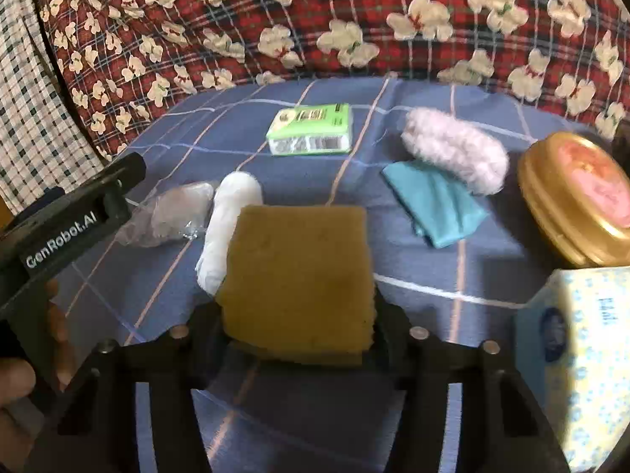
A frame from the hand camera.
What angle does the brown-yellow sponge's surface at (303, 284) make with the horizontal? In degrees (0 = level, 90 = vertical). 6 deg
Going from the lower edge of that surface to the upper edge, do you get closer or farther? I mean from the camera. Farther
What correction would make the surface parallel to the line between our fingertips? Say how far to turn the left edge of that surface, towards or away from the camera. Turn it 7 deg towards the camera
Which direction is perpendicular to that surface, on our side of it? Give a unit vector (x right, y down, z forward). [-0.06, -0.55, -0.83]
